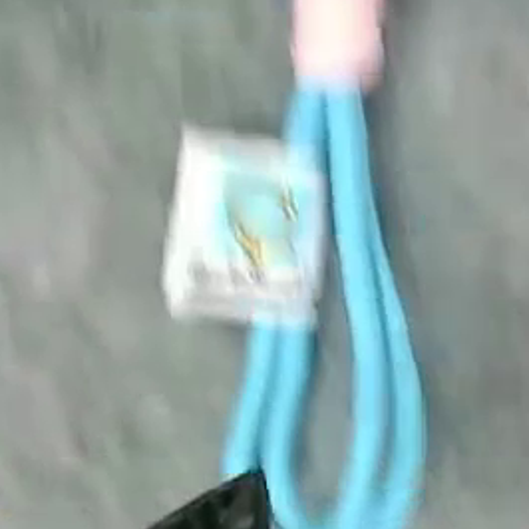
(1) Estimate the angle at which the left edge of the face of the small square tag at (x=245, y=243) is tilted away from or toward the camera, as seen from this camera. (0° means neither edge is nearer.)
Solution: 3 deg away
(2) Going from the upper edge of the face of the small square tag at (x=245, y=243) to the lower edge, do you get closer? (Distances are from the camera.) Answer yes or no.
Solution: No
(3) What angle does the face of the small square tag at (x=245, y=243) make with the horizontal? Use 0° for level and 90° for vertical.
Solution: 7 deg
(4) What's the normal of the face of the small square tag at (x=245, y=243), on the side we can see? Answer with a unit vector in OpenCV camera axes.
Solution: [-0.02, 0.26, -0.97]
